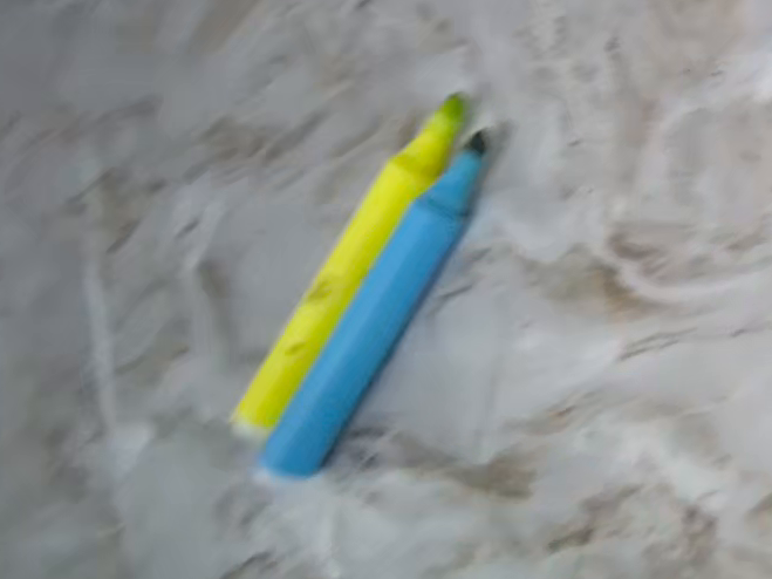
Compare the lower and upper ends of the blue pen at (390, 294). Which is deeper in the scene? The lower end.
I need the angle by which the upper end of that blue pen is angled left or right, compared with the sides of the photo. 31° right.
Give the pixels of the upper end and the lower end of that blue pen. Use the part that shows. (486, 135) and (282, 476)
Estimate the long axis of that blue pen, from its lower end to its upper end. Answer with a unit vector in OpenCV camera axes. [0.42, -0.83, -0.36]
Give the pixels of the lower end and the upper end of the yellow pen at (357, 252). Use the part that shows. (241, 431) and (458, 95)
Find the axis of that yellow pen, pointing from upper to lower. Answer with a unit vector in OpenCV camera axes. [-0.45, 0.82, 0.35]
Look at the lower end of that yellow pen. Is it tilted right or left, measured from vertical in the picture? Left.
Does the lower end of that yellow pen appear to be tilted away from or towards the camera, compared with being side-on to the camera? Away from the camera.
